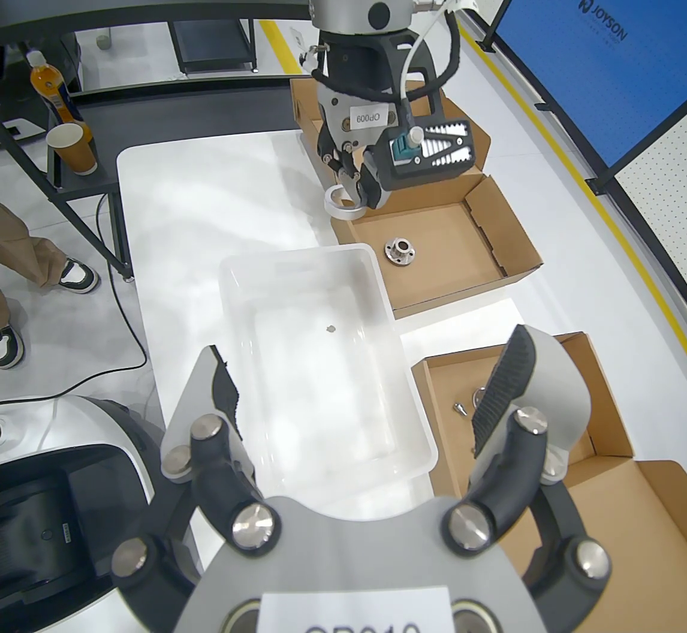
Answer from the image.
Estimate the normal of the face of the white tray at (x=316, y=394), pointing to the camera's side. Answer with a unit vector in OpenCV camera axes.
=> [0.15, -0.32, -0.93]
